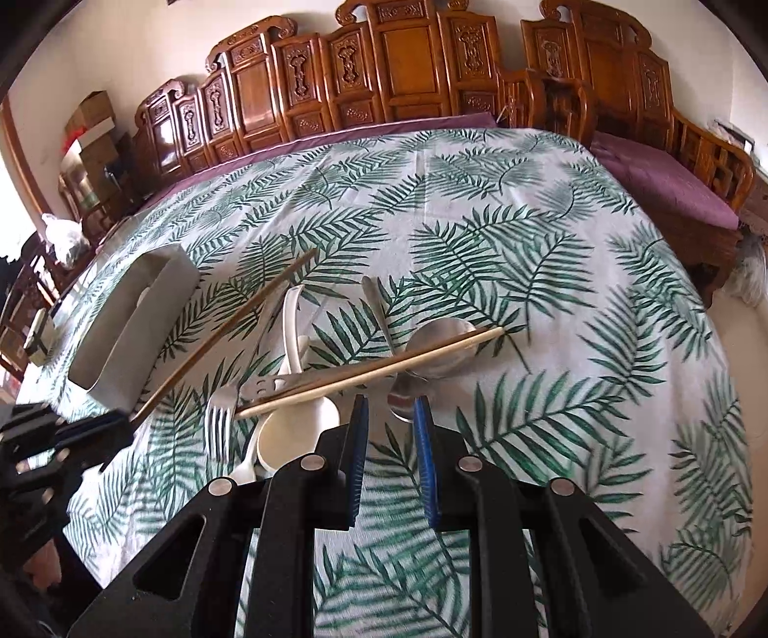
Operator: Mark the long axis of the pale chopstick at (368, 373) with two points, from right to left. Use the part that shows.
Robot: (503, 327) and (233, 413)
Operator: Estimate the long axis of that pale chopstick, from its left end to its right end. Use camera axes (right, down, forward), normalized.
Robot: (0.95, -0.31, 0.02)
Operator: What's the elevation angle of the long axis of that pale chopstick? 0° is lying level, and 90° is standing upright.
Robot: 0 degrees
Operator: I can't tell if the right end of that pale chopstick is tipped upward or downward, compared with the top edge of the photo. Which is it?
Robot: up
